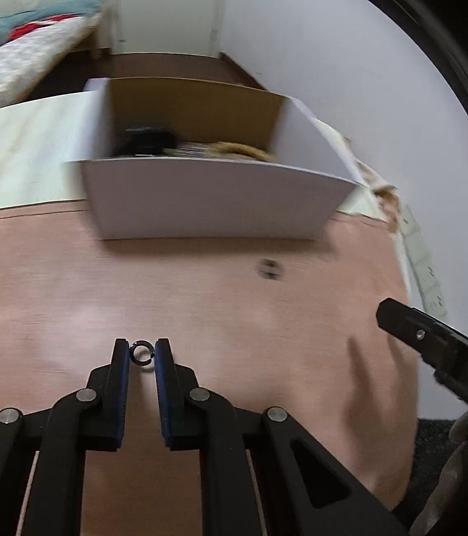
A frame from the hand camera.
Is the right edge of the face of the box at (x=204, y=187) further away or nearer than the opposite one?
Further away.

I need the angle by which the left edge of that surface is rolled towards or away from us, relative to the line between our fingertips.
Towards by 3 degrees.

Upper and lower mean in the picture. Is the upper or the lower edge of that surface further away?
Lower.

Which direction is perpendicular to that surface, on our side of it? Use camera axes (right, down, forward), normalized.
[0.19, 0.90, -0.39]

